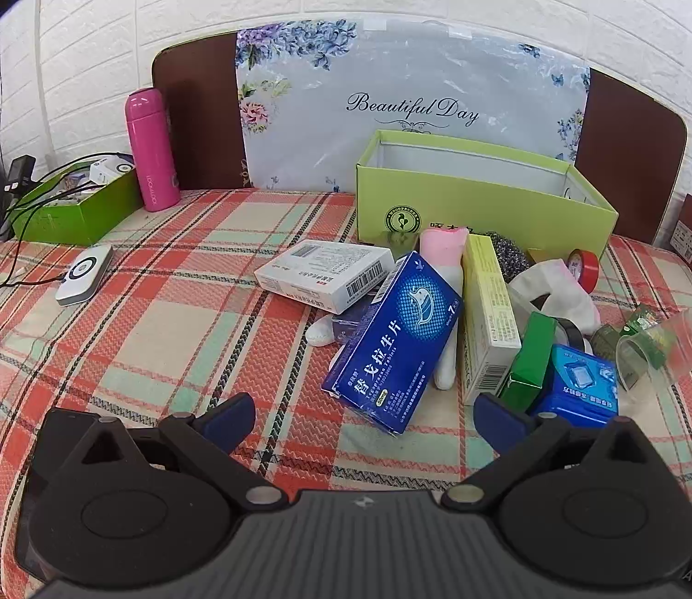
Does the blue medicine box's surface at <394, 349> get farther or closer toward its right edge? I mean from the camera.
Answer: farther
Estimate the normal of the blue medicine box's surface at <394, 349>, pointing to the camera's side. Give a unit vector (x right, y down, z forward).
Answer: x=0.45, y=-0.20, z=-0.87
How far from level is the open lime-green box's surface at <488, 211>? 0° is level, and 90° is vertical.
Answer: 89 degrees
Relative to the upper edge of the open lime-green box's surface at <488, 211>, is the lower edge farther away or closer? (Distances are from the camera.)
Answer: farther away
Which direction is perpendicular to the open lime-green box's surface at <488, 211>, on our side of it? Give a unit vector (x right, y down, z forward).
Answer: x=-0.20, y=0.66, z=-0.72
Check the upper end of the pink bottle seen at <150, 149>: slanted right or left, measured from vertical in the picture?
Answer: left
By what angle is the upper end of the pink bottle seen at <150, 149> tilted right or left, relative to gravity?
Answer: right by 1 degree
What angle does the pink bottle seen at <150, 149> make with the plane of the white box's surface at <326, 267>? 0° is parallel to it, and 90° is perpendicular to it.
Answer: 75 degrees
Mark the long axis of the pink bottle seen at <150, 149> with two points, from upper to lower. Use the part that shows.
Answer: <141, 88> and <164, 209>
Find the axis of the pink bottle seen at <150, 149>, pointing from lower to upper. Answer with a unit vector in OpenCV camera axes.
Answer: x=-0.03, y=-0.80, z=-0.61
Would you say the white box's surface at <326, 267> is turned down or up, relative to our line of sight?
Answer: up
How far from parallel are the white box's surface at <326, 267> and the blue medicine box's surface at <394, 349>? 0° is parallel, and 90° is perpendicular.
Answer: 61 degrees
